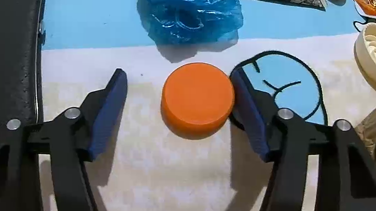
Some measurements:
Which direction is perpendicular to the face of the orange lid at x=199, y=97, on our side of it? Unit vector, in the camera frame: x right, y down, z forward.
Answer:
[0.06, -0.22, -0.97]
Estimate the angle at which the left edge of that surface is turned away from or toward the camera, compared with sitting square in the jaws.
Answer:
0 degrees
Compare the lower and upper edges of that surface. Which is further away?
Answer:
the upper edge
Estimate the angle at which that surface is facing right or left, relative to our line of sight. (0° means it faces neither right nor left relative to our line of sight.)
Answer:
right by 6 degrees
